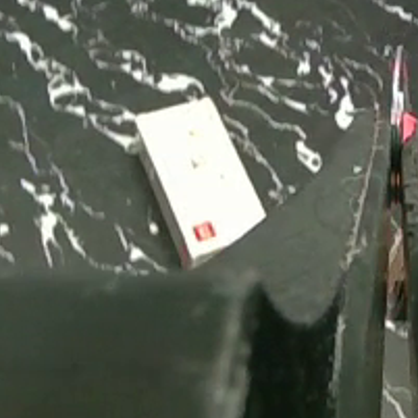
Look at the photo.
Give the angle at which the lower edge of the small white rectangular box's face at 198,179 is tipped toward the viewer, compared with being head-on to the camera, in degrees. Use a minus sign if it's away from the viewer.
32
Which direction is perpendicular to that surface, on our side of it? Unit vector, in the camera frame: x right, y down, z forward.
x=0.05, y=-0.49, z=-0.87
